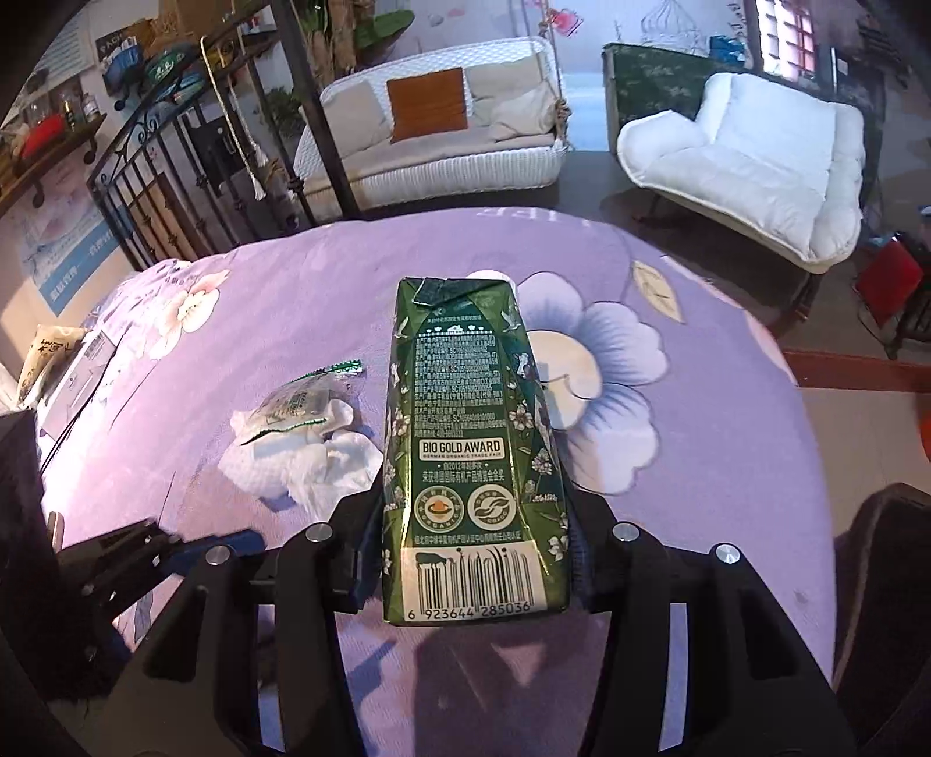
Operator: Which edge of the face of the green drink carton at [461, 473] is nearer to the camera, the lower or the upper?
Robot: The lower edge.
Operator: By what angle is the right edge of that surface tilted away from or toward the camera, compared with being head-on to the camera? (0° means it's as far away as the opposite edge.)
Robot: Away from the camera by 1 degree.
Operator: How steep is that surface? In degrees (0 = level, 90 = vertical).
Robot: 15 degrees.
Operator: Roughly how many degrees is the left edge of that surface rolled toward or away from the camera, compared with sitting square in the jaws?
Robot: Toward the camera by 2 degrees.
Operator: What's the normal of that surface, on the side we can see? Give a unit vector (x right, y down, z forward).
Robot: x=0.03, y=-0.61, z=-0.79
